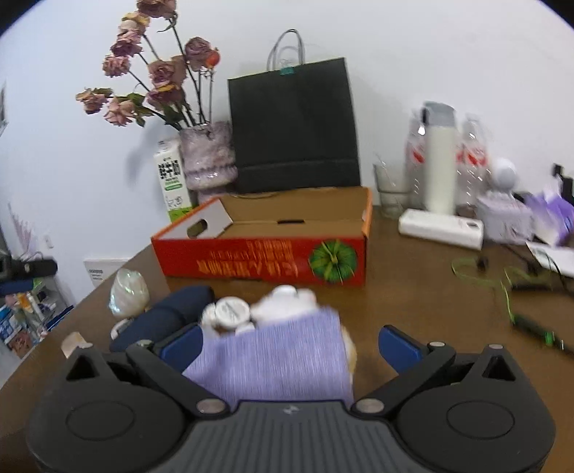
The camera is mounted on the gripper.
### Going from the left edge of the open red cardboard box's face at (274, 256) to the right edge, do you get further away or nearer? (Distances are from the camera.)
Nearer.

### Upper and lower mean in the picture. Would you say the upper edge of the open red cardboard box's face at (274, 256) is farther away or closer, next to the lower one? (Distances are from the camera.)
Closer.

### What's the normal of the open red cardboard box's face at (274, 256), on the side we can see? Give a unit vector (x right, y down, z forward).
x=-0.28, y=0.46, z=-0.84

